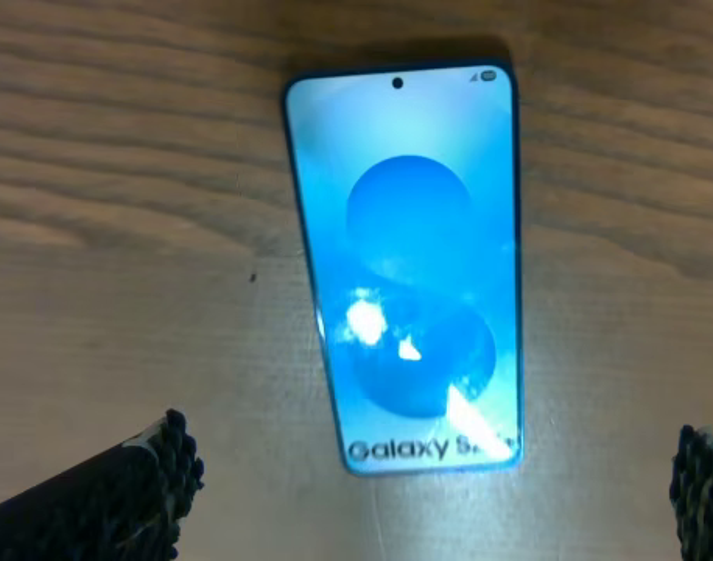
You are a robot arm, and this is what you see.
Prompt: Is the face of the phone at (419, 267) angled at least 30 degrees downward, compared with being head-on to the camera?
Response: no

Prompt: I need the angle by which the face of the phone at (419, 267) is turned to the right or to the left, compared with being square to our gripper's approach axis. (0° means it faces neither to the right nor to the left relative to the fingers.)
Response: to the right by 1 degree

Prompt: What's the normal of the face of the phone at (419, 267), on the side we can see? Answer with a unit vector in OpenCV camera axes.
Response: [-0.13, 0.36, -0.92]

